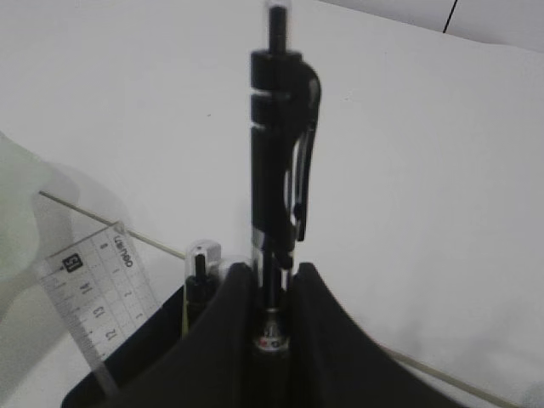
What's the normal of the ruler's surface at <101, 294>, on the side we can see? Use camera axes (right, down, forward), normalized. (0.63, 0.14, -0.76)
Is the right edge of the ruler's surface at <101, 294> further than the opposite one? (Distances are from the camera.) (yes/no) Yes
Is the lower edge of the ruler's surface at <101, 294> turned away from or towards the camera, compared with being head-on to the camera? Away
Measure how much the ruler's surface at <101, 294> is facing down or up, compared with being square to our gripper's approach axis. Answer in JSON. {"direction": "up", "degrees": 16}
